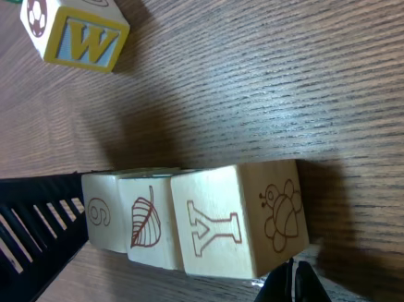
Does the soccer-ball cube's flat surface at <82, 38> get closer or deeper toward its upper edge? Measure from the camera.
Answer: closer
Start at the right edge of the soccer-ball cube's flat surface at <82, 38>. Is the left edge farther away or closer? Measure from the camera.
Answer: closer
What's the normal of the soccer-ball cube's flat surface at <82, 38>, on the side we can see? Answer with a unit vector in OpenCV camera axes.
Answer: x=0.47, y=0.76, z=-0.45
